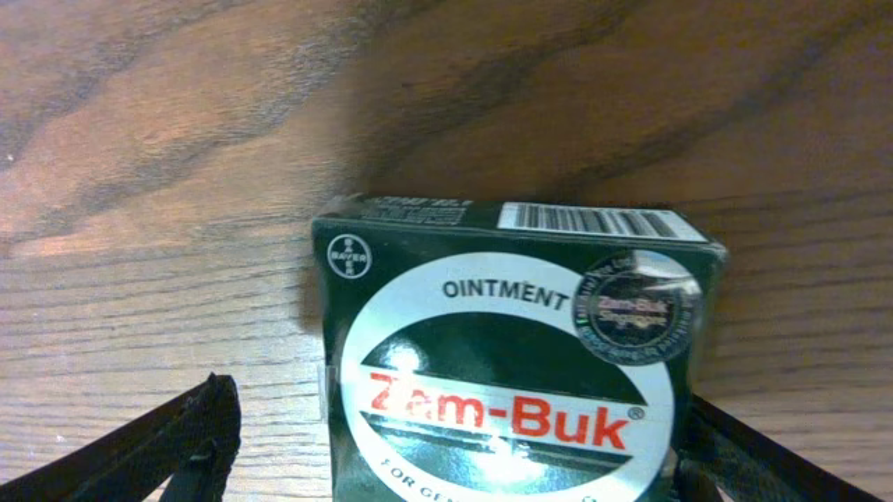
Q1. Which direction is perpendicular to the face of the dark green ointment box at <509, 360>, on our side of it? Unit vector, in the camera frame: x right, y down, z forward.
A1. x=-0.20, y=0.21, z=-0.96

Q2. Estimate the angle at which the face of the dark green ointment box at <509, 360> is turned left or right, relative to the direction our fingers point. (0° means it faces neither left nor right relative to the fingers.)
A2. 12° left.

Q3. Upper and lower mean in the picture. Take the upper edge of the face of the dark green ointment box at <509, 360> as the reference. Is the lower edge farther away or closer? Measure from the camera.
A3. Farther away.

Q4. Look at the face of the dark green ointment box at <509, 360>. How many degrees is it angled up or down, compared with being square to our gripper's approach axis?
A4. 12° up.

